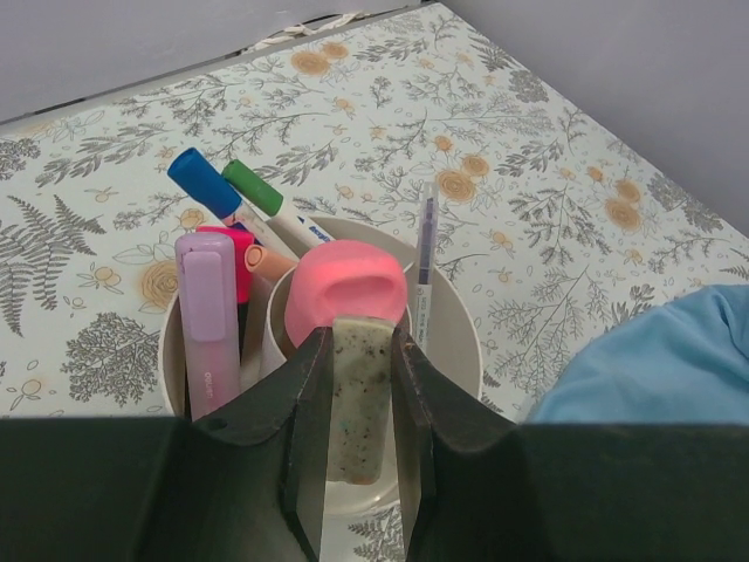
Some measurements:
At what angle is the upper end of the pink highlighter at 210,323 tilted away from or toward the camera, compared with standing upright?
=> 33 deg away from the camera.
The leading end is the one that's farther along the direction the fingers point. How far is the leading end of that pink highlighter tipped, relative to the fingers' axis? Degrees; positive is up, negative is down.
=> 66
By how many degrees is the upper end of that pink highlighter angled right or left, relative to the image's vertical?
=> 6 deg left.
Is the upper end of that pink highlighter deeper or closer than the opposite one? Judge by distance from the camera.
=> Closer.
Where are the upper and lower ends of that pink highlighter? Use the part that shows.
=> 201,232 and 219,415
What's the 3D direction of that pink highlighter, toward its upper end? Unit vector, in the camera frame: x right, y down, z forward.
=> x=0.07, y=-0.90, z=-0.43
